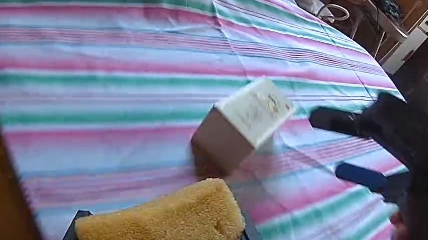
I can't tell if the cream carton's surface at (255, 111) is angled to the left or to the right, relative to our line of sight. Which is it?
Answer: right
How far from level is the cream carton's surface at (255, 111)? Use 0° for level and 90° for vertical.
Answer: 2 degrees
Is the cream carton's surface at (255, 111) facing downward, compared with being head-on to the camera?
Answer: nope
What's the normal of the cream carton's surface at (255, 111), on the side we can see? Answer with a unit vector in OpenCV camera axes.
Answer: [0.45, -0.56, -0.69]
